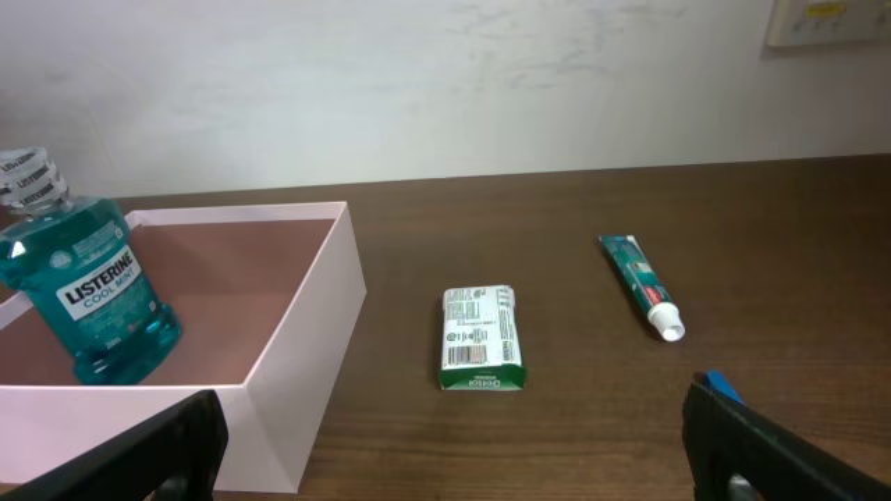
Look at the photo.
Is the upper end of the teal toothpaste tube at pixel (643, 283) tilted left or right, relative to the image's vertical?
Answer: Left.
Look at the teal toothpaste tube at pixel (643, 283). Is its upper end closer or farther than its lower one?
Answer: Farther.
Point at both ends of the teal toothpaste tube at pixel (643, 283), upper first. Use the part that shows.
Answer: (609, 231) and (678, 339)
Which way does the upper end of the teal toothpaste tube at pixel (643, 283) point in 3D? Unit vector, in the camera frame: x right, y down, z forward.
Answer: [0.02, -0.50, 0.87]
